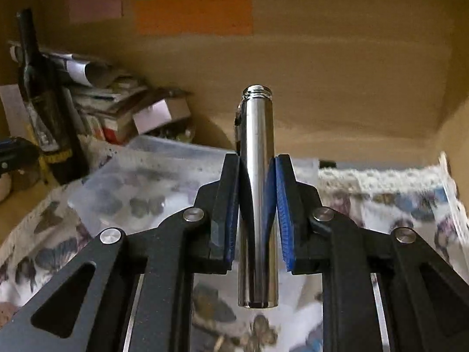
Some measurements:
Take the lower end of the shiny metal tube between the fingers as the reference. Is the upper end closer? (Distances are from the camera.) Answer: No.
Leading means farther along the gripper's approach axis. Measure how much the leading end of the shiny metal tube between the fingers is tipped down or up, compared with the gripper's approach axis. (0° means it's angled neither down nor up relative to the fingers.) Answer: 39° up.
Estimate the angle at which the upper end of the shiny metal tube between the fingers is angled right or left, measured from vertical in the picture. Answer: 1° left.
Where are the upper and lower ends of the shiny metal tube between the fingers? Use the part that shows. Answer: <254, 85> and <259, 308>
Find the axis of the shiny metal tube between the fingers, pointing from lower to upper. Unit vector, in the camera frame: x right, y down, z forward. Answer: (0.02, -0.94, 0.34)
